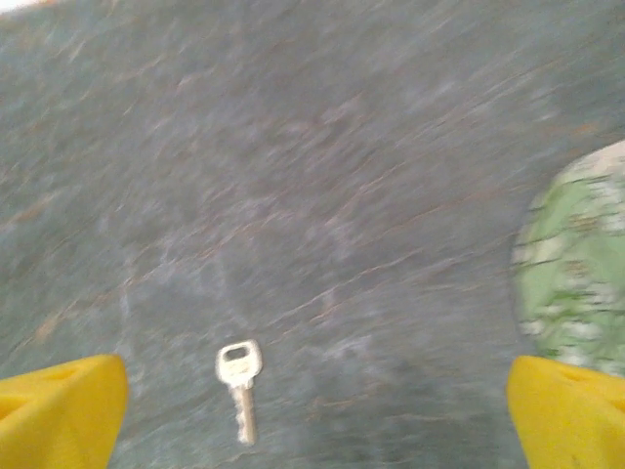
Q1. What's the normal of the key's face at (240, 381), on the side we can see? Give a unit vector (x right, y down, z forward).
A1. (-0.24, -0.34, -0.91)

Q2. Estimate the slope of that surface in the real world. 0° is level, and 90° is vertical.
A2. 0°

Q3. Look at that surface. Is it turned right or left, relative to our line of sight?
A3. left

